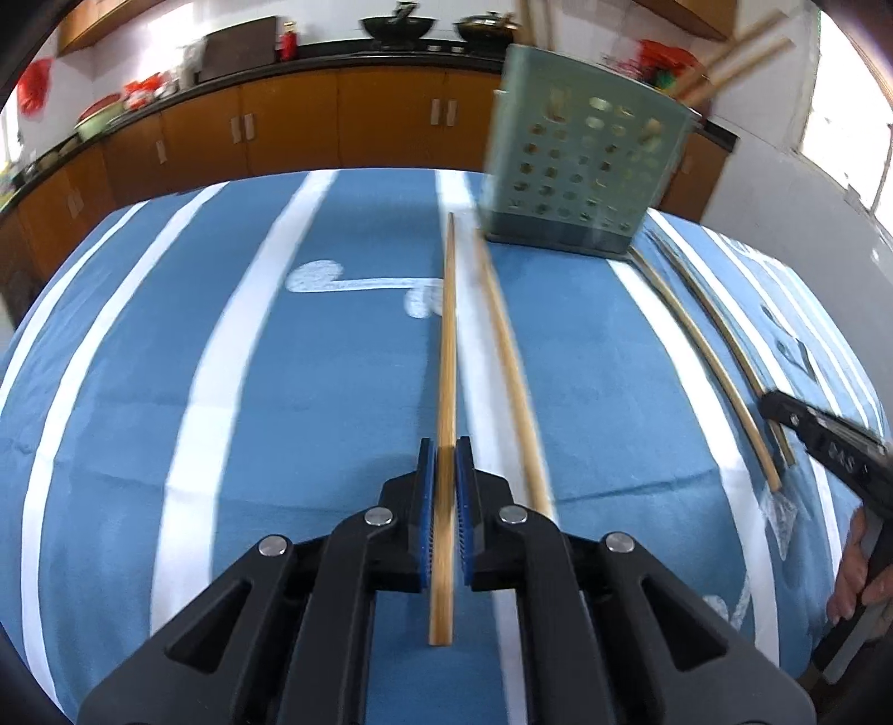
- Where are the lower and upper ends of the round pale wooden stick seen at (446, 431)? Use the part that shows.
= (442, 645) and (450, 213)
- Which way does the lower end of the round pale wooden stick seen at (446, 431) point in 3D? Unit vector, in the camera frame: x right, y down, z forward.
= x=-0.02, y=0.78, z=-0.62
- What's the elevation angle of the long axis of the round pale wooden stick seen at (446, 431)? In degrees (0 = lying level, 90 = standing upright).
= 0 degrees.
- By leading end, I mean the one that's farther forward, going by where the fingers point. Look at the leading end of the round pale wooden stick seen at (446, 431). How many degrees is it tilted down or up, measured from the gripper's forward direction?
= 36 degrees up.
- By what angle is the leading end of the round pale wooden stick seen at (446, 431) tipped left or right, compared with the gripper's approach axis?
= 1 degree right.
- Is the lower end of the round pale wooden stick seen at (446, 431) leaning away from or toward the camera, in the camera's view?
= Toward.
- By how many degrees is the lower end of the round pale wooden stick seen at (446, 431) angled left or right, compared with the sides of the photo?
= 1 degree left.
